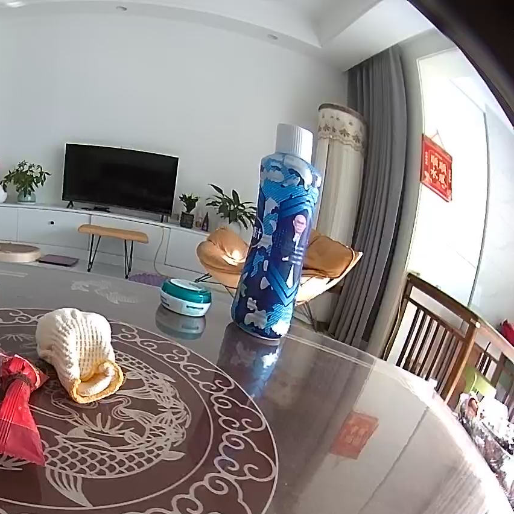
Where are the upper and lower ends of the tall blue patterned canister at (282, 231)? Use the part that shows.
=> (298, 126) and (253, 335)
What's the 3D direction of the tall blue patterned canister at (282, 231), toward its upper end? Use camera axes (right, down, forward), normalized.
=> (0.28, -0.95, -0.11)
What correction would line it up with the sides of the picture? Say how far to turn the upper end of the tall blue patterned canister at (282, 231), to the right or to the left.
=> Turn it to the left by 12°.
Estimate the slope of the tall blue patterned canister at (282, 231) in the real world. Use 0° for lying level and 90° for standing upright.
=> 89°.
